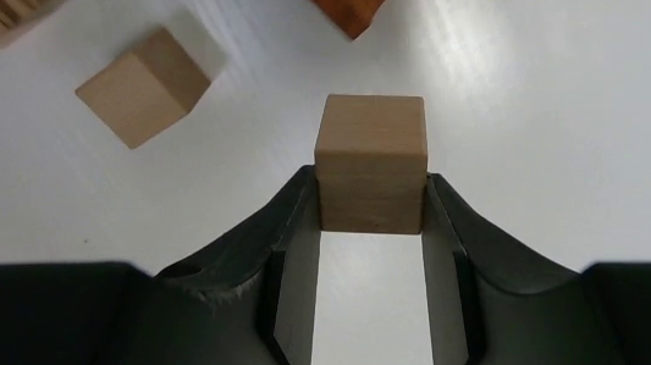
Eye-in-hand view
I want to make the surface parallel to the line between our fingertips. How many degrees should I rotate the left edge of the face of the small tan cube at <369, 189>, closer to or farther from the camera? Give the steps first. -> Normal (right, down, forward): [-0.10, 0.62, -0.78]
Line between the fingertips: [1.00, 0.00, -0.10]
Result: turn it closer to the camera by 1 degree
